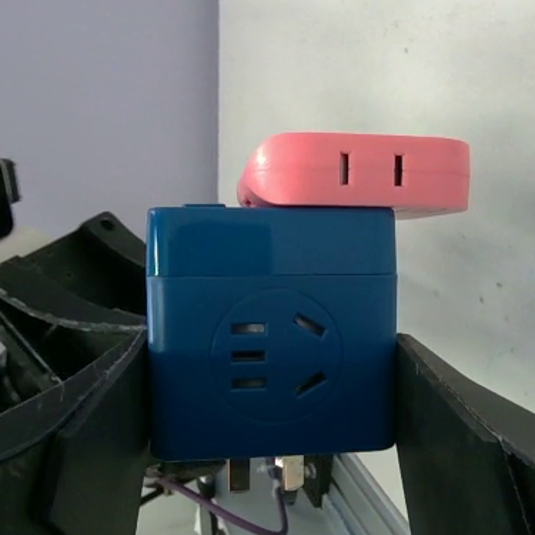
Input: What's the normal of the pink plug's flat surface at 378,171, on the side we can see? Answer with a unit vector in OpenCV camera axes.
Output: [0.15, 0.06, -0.99]
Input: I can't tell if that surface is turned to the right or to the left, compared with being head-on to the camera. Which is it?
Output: to the right
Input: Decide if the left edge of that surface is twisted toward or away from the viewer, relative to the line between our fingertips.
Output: toward the viewer
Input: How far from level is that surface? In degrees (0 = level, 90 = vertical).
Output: 79 deg
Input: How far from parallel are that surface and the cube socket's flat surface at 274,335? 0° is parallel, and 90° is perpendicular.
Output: 4 deg
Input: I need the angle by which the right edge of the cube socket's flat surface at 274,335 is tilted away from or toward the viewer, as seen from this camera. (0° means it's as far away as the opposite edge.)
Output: 6 deg away from the viewer
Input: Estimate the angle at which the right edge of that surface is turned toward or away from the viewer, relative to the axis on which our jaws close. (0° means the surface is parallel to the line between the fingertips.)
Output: 6 deg away from the viewer
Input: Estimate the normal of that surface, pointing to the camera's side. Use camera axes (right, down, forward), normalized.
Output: [0.09, 0.06, -0.99]
